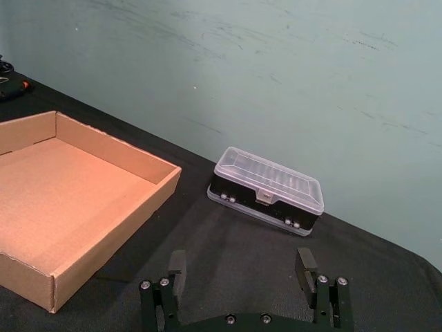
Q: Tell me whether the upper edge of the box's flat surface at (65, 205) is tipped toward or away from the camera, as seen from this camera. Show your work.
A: Normal (right, down, forward): (0.31, -0.84, -0.44)
Result: away
